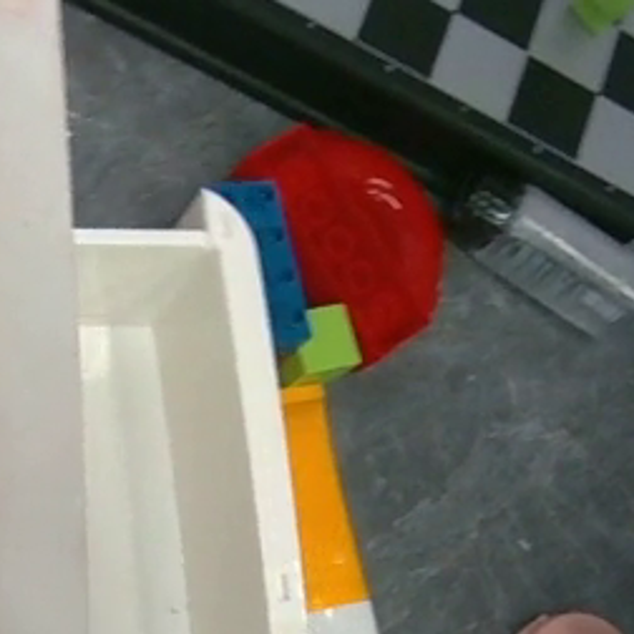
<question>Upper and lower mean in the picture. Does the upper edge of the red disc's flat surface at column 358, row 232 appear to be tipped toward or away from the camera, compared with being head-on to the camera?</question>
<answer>away from the camera</answer>
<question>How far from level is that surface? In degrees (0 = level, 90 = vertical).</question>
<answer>9 deg</answer>
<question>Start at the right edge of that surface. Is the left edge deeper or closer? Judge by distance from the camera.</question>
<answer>closer</answer>
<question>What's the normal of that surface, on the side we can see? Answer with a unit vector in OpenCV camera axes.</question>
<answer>x=0.57, y=-0.37, z=-0.73</answer>
